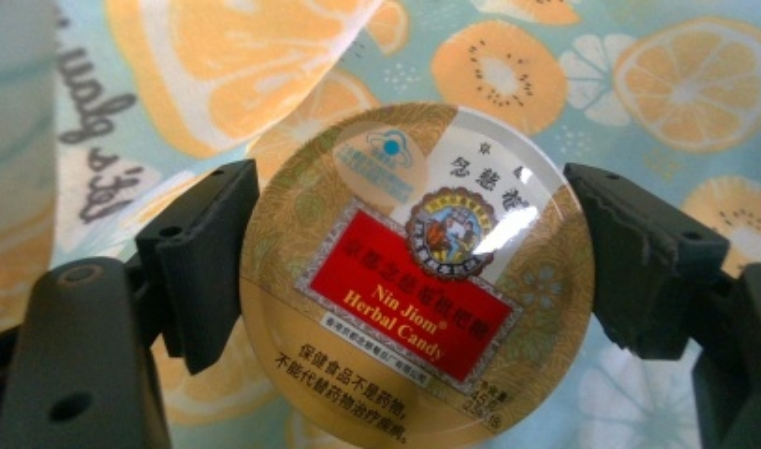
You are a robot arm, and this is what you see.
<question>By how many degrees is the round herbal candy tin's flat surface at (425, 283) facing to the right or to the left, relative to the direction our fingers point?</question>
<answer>2 degrees right</answer>
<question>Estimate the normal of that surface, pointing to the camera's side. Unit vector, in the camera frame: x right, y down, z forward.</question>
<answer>(0.04, 0.05, -1.00)</answer>
